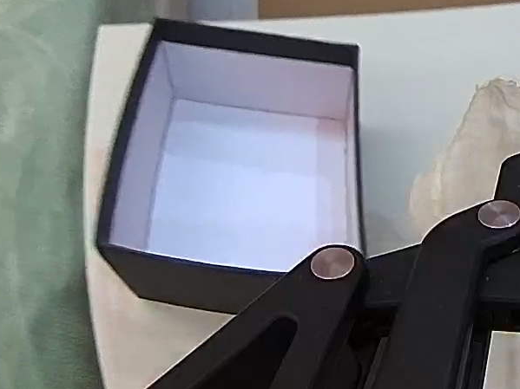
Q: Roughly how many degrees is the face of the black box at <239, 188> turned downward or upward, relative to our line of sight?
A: 27° up
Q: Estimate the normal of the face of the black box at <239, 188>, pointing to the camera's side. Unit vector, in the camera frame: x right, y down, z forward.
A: (-0.08, -0.45, -0.89)
